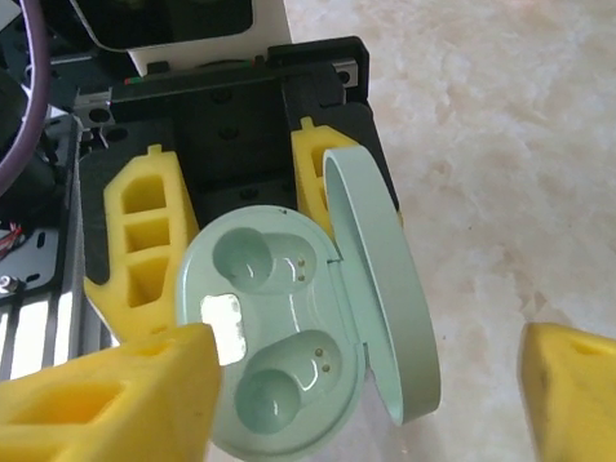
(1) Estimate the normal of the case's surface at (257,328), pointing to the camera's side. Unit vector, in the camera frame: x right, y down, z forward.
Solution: [0.03, -0.37, -0.93]
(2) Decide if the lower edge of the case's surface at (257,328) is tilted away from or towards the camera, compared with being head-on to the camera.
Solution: towards
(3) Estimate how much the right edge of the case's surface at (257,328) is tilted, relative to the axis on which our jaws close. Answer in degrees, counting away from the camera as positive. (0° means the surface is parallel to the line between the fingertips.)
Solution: 8
